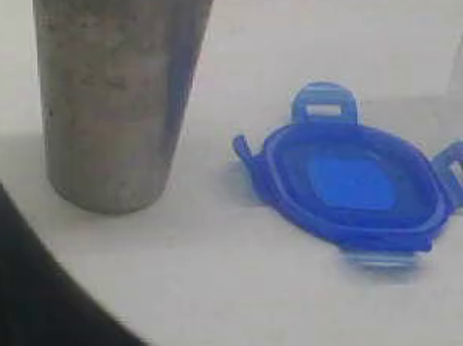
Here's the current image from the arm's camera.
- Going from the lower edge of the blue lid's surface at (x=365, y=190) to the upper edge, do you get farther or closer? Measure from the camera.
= Farther
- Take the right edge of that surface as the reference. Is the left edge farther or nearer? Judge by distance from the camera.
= Nearer
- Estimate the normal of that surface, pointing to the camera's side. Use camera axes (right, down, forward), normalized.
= x=0.14, y=-0.76, z=-0.63
